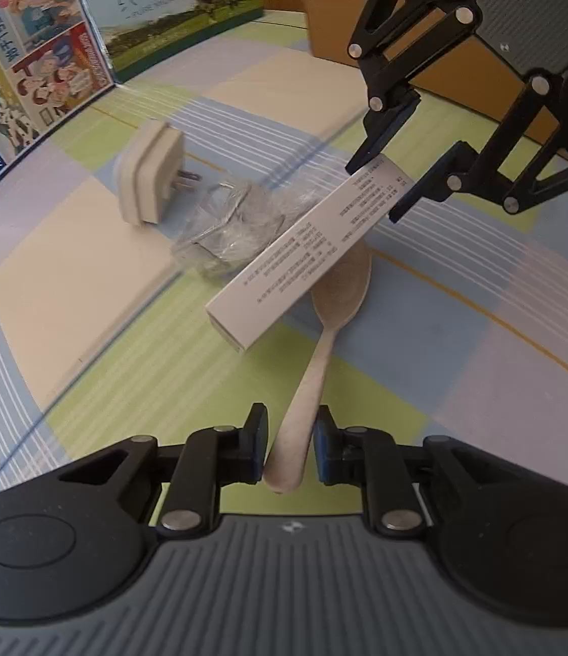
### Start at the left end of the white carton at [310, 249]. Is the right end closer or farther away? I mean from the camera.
Farther away

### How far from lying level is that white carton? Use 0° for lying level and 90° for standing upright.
5 deg

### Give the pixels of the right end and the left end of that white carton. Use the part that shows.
[402, 169] and [220, 331]

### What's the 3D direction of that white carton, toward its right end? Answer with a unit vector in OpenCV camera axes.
x=0.72, y=-0.68, z=0.14

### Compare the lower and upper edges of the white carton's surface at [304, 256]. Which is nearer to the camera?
The lower edge

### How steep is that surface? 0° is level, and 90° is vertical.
26 deg

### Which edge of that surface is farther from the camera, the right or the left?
The right edge

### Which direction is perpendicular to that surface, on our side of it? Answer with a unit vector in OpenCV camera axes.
x=0.11, y=-0.08, z=-0.99

